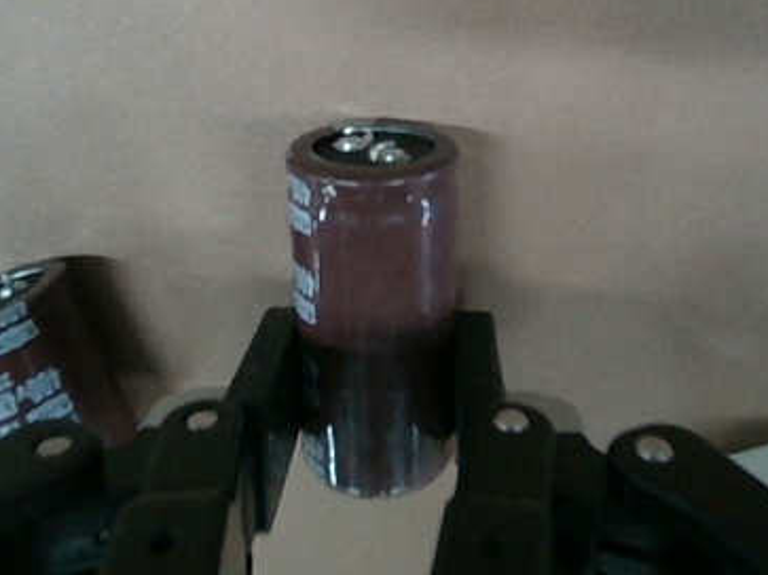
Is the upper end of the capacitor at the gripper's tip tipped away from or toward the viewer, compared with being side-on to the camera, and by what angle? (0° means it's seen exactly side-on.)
toward the viewer by 27°
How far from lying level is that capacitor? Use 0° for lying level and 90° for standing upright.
4°
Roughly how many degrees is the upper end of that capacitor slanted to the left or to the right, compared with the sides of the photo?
to the left by 1°
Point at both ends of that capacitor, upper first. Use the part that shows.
x=374, y=120 and x=379, y=496
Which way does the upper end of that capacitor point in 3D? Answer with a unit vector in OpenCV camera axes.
[-0.01, -0.90, -0.43]
